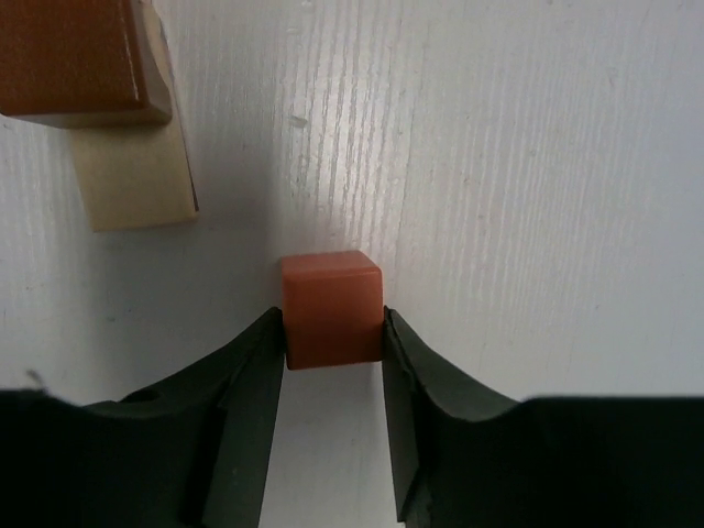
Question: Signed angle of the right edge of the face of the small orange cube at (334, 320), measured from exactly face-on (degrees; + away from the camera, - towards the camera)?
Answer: 6

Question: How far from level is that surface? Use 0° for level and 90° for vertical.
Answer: 3°

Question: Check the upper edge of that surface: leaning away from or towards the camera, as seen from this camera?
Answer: Towards the camera

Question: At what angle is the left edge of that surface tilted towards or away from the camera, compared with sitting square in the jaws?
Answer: Towards the camera by 8°

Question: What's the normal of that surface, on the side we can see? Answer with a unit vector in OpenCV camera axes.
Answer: x=0.14, y=0.19, z=-0.97

